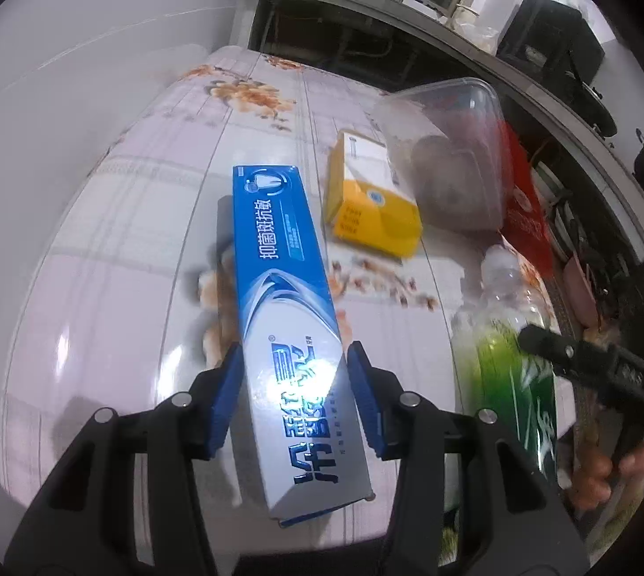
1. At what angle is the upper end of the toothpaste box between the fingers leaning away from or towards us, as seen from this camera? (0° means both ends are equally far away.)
27 degrees away from us.
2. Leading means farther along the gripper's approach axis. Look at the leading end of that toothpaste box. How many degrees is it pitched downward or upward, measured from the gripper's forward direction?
45 degrees upward.
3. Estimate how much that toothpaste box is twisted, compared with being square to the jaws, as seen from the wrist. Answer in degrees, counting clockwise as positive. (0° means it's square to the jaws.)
-14
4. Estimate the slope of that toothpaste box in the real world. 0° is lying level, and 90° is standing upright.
1 degree.
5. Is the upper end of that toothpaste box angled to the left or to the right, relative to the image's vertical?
To the left.
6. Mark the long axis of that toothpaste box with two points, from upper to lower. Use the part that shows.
<261, 162> and <326, 520>
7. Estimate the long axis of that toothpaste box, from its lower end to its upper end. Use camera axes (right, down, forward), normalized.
(-0.22, -0.87, 0.44)
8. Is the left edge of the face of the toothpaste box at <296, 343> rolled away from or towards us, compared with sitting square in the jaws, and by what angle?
7 degrees towards us.
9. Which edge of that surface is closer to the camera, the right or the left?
The left edge.
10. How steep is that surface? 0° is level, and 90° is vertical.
10 degrees.
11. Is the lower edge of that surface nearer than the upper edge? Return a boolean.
True
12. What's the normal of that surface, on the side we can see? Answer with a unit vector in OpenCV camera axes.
(0.22, -0.49, -0.85)
